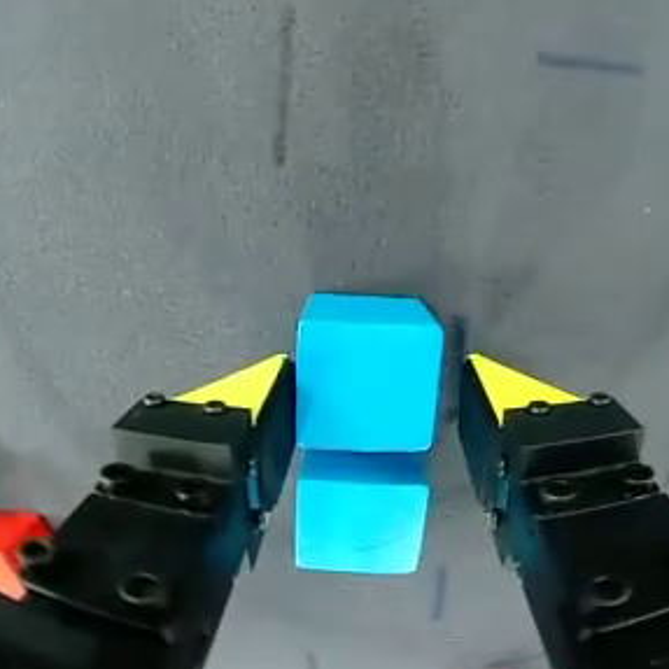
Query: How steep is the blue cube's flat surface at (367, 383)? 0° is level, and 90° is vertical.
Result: 0°
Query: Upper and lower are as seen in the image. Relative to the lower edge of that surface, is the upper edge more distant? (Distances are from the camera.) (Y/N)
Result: N
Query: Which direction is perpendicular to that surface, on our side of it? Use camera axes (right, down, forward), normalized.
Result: [-0.04, 0.27, -0.96]
